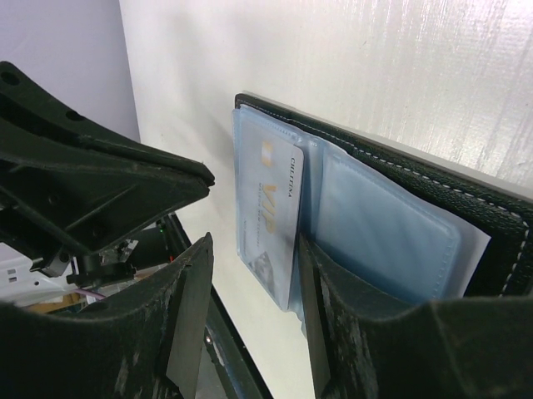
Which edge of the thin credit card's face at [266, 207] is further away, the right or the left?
Left.

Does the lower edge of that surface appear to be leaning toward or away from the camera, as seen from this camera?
Away.

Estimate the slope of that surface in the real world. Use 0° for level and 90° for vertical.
2 degrees.

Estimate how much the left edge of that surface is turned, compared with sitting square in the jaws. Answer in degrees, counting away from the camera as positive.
60

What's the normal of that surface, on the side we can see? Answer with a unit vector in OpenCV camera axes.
[-0.87, 0.20, -0.46]

